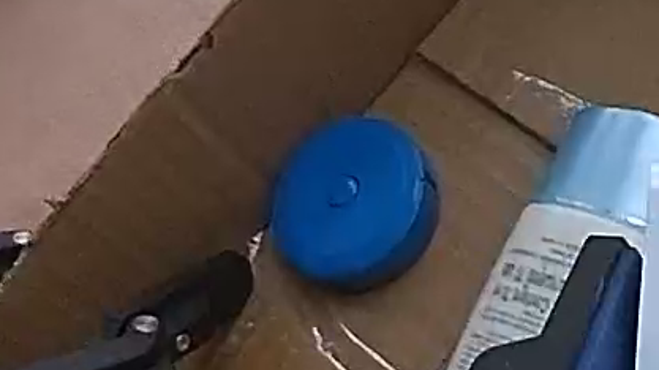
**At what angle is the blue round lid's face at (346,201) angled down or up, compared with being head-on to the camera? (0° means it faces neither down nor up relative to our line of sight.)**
28 deg up

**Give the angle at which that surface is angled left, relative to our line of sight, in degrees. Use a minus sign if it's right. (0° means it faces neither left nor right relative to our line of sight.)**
29

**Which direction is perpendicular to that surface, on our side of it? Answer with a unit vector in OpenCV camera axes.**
(-0.46, -0.44, -0.78)

